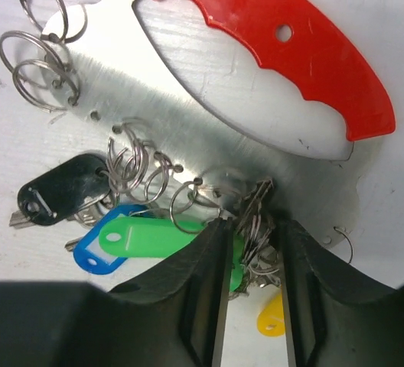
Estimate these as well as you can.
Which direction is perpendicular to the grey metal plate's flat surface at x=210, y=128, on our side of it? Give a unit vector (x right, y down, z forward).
[-0.16, 0.36, -0.92]

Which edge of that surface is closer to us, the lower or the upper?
The upper edge.

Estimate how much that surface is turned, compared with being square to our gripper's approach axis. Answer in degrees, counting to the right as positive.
0

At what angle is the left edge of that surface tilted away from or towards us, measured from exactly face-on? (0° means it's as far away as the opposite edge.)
Away from us by 8°.

